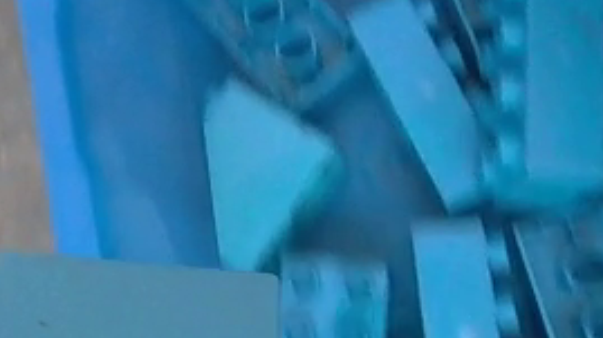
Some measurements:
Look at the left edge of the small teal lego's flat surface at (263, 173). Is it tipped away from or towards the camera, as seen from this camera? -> Away.
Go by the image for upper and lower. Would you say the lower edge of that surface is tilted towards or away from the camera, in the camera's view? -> Towards.
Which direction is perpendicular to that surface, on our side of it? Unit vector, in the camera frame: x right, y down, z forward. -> x=-0.11, y=-0.16, z=-0.98
